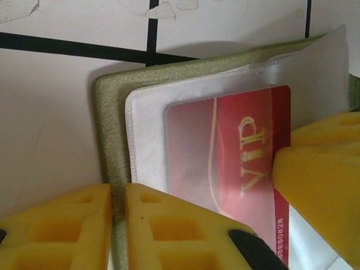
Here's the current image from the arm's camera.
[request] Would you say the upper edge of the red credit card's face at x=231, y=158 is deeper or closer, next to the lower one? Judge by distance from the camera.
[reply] Closer
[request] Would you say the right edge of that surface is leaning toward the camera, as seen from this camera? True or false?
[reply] False
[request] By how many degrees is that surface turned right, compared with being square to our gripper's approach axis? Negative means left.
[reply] 23
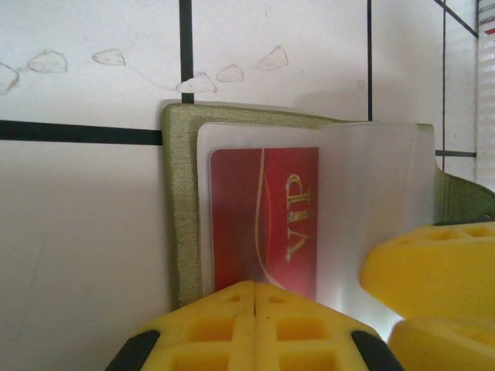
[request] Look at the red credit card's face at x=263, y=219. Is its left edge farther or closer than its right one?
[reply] Closer
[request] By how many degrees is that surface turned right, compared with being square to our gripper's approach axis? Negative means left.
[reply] 40
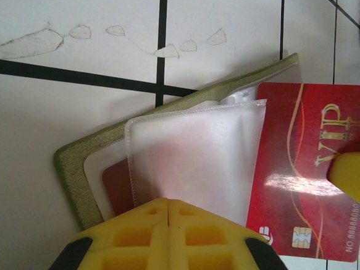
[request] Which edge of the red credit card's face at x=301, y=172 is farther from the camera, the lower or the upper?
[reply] The lower edge
